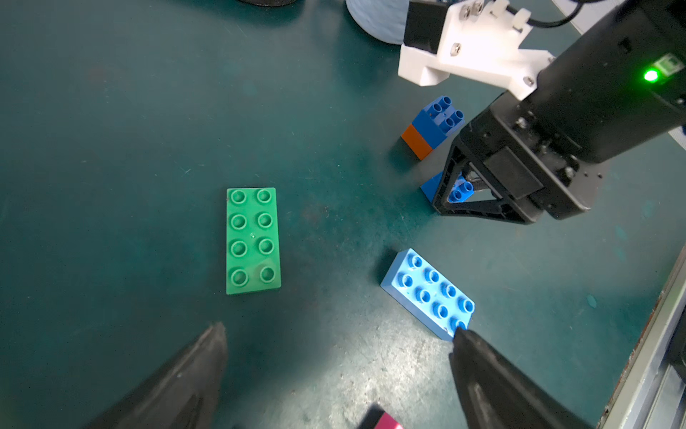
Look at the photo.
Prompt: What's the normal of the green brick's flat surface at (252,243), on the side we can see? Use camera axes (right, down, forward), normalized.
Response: [0.27, -0.34, -0.90]

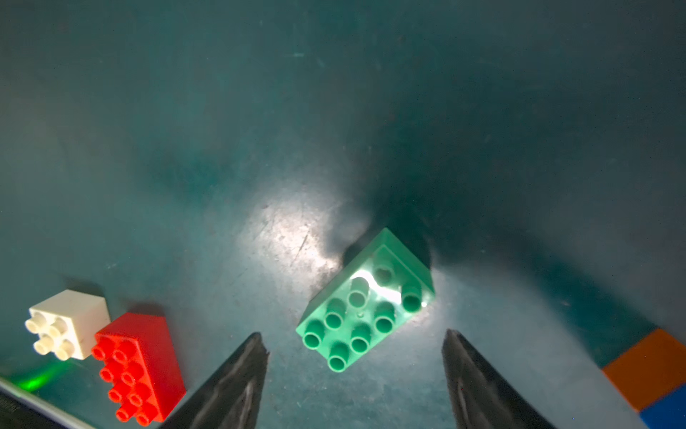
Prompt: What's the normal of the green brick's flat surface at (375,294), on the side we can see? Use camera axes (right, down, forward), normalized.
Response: [-0.21, 0.26, -0.94]

